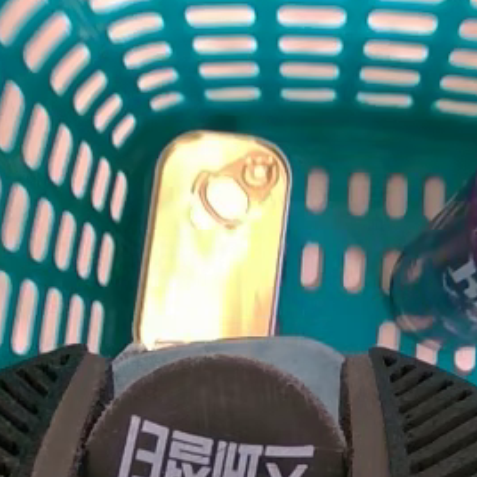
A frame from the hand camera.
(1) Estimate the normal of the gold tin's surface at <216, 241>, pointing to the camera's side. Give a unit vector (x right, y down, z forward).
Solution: (-0.07, -0.25, -0.97)
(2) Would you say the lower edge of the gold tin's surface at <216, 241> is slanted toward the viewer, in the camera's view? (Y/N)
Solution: Y
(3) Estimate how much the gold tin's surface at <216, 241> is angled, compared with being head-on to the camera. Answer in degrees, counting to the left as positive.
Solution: 6
